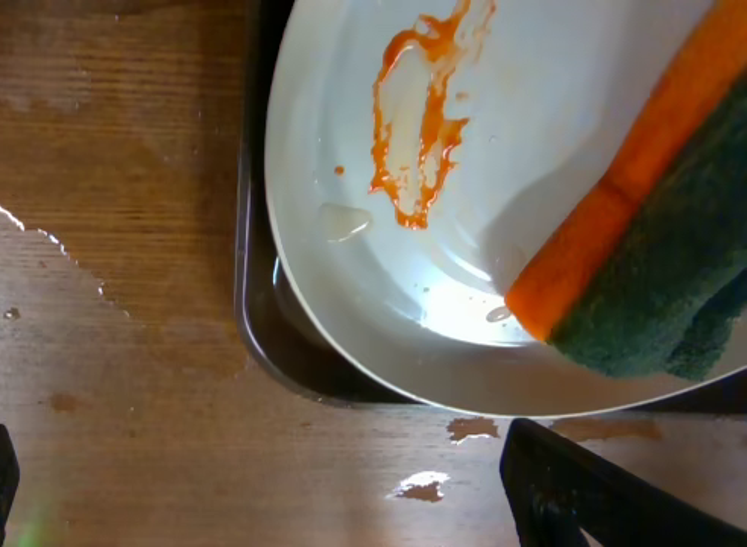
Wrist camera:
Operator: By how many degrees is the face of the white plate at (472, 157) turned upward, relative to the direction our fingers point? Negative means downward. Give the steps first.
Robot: Normal (right, down, forward): x=0.21, y=0.51, z=-0.84
Fingers: x=-0.19, y=-0.44, z=0.88
Result: -5
